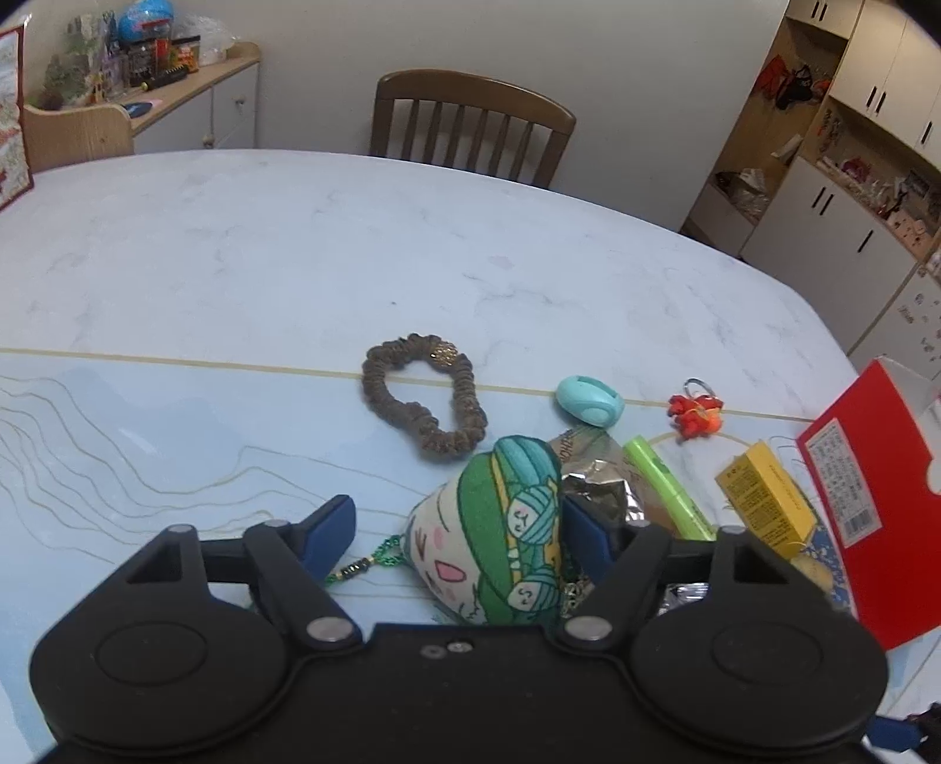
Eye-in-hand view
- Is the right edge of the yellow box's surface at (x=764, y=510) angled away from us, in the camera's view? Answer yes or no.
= No
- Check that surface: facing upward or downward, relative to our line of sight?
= Downward
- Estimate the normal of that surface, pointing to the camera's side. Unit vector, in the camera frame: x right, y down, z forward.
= (-0.84, 0.20, -0.50)
